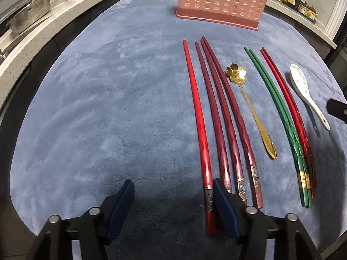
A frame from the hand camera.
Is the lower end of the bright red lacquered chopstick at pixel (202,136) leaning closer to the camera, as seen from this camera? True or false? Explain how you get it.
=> Ends: lower (211,234); upper (183,39)
Axis, upper to lower (right, down, forward): (0.06, 0.90, -0.43)
Result: true
